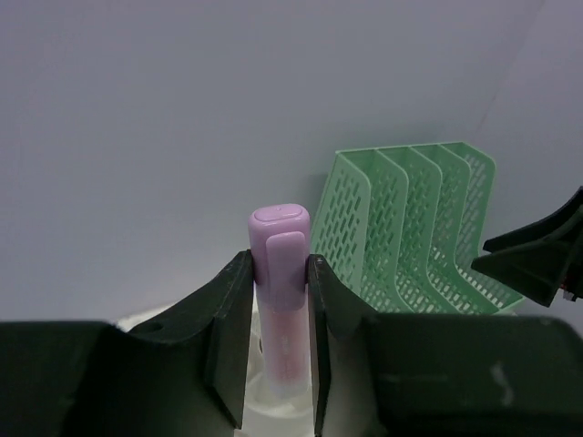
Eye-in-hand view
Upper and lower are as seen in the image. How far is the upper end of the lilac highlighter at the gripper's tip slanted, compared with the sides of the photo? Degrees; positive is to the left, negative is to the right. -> 3
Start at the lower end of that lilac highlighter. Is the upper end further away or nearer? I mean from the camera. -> nearer
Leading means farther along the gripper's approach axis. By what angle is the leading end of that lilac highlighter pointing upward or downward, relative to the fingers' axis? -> 72 degrees upward
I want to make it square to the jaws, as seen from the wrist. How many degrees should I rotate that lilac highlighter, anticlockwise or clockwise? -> turn it 1 degree clockwise
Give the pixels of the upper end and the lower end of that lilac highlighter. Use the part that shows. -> column 277, row 204 and column 288, row 397
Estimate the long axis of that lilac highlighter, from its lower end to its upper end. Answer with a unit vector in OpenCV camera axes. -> (-0.03, -0.85, -0.53)
